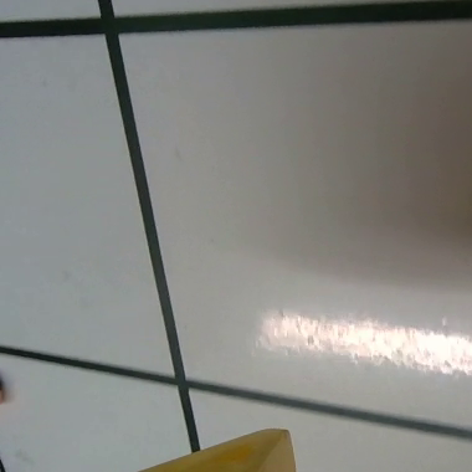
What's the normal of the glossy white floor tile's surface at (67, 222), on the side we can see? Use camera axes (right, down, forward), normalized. [-0.54, 0.30, -0.78]
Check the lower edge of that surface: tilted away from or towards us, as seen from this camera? Away.
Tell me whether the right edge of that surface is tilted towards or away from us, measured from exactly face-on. Towards.
